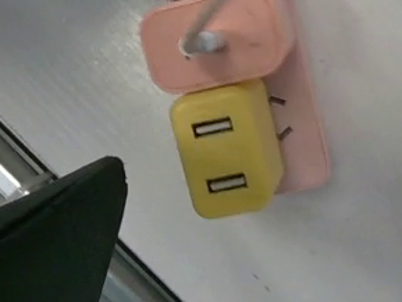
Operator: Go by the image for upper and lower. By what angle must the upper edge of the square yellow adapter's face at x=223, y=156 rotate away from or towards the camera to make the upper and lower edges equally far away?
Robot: Turn it 14 degrees away from the camera.
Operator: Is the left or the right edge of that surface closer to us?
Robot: Right.
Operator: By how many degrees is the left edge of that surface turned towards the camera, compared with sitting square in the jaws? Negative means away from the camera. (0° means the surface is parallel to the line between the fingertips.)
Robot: -5
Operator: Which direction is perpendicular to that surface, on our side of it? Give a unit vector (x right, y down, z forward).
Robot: x=-0.27, y=0.23, z=-0.94
